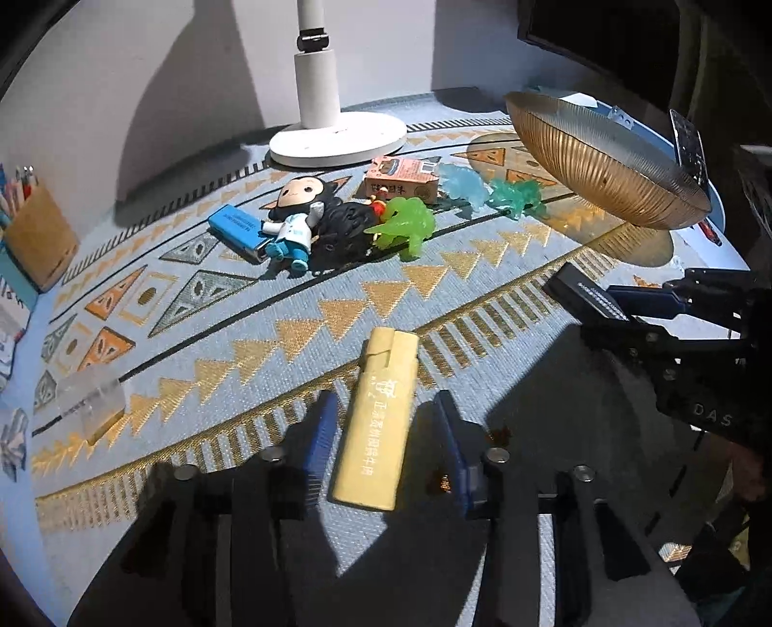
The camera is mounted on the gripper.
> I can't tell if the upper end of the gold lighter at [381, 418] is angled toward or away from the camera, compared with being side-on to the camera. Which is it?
Away from the camera.
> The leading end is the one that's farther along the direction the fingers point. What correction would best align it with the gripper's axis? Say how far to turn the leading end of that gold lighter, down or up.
Turn it 43 deg down.
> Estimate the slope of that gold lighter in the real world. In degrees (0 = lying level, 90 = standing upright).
2 deg.
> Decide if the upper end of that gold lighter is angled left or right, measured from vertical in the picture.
Right.
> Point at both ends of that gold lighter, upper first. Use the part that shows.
[396, 329] and [366, 507]
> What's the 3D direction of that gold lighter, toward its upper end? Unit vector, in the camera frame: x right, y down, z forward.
[0.15, -0.82, 0.55]
